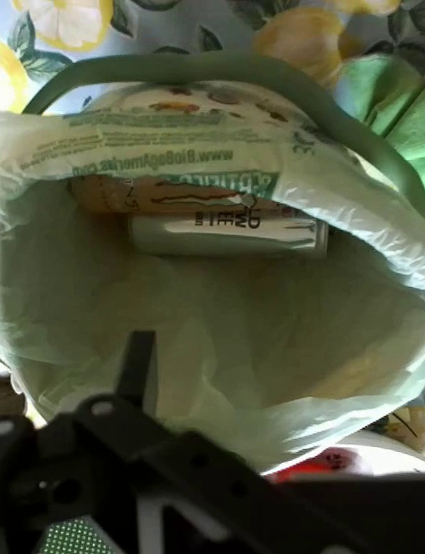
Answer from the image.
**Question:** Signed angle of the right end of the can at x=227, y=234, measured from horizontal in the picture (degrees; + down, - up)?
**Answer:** -1

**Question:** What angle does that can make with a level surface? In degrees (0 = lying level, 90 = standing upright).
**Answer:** 10 deg

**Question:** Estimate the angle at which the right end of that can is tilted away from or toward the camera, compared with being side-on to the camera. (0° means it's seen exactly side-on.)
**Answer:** toward by 15 deg

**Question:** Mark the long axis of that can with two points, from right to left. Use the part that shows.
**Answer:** x=327, y=232 and x=129, y=236

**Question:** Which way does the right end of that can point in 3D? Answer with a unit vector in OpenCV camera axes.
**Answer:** (0.96, 0.00, -0.27)

